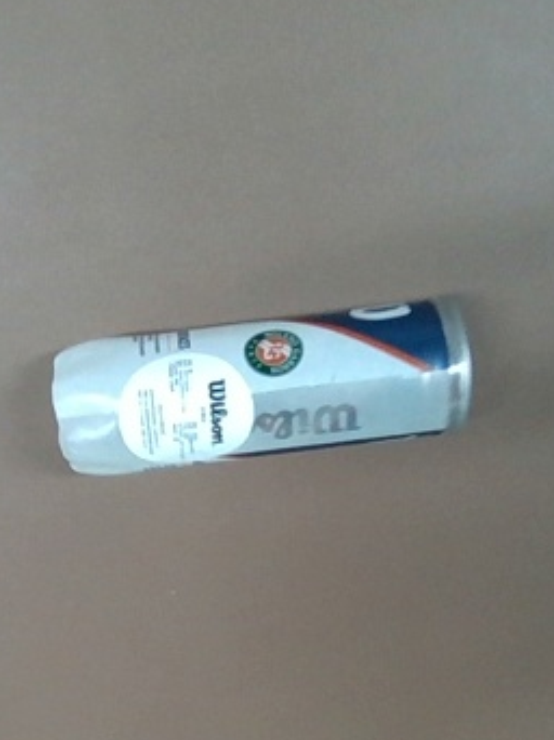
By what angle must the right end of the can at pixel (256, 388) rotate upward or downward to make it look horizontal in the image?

Turn it down by 9°

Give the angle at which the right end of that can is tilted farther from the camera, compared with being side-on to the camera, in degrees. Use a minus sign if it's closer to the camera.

6

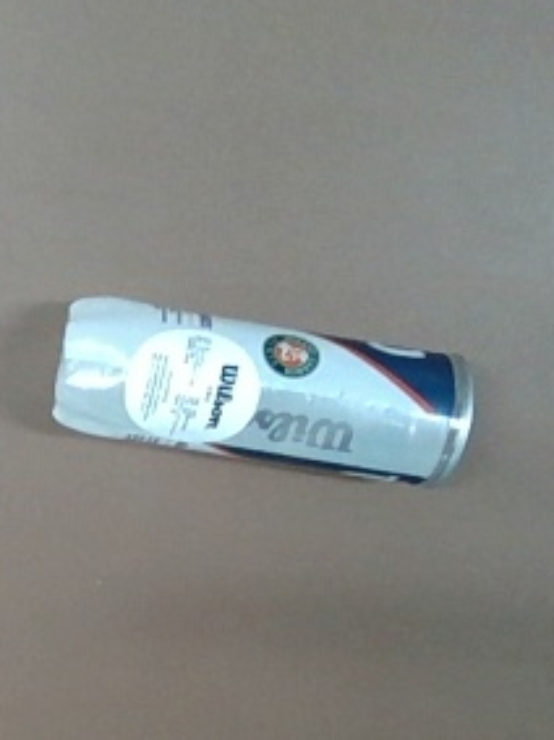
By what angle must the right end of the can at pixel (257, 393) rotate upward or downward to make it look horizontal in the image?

Turn it up by 10°

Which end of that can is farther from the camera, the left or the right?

Right

